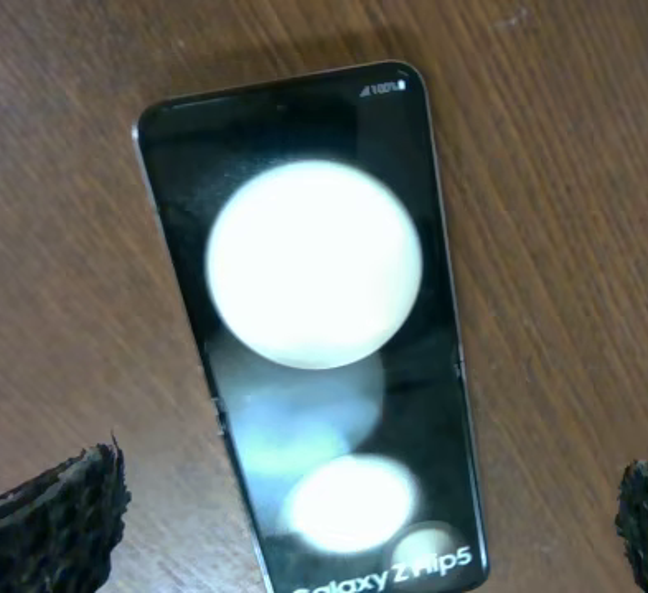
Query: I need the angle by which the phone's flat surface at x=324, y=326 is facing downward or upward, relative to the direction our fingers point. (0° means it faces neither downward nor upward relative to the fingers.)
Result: Upward by 12°
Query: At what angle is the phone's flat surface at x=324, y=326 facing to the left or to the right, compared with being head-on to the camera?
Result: To the right by 2°
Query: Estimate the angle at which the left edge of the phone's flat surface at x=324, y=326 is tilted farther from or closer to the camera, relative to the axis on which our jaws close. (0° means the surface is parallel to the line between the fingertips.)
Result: Closer to the camera by 8°
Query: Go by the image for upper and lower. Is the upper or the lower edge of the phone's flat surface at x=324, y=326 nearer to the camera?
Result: The upper edge
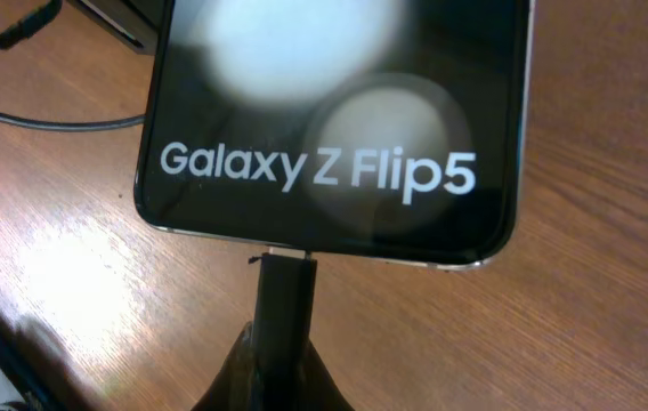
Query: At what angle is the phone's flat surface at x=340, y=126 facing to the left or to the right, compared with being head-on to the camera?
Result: To the left by 9°
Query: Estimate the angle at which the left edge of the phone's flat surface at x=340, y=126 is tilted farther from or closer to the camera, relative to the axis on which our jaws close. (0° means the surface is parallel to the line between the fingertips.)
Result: Farther from the camera by 17°
